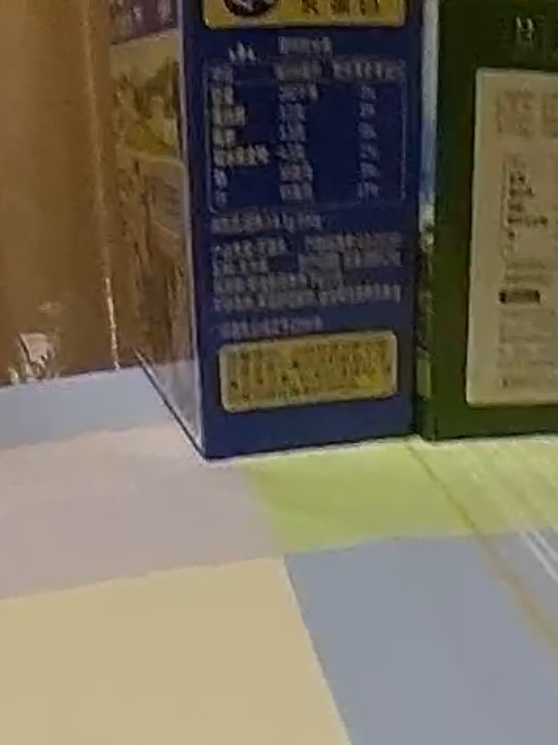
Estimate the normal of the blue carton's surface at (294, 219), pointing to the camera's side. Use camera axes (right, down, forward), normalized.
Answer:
(0.25, 0.23, -0.94)
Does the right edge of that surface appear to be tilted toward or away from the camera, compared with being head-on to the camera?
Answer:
Away.
